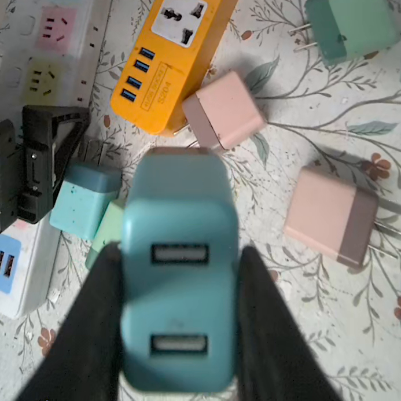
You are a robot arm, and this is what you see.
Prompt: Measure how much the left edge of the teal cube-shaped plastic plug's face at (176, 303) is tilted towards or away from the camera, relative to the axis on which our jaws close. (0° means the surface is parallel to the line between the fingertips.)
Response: 2 deg towards

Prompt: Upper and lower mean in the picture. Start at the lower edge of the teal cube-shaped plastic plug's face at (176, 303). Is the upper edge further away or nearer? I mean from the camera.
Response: nearer

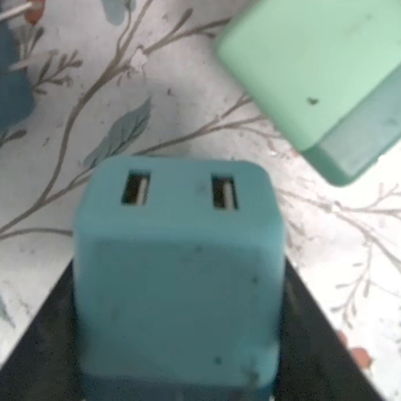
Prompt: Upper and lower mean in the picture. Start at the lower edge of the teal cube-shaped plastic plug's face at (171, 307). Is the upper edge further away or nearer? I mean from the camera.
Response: nearer

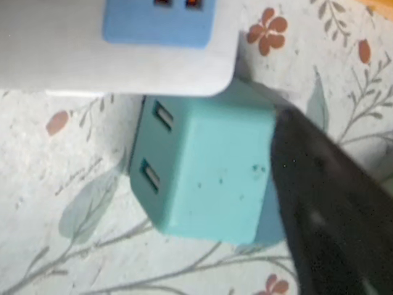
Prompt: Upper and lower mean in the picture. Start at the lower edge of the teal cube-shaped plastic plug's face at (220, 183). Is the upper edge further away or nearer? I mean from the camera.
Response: nearer

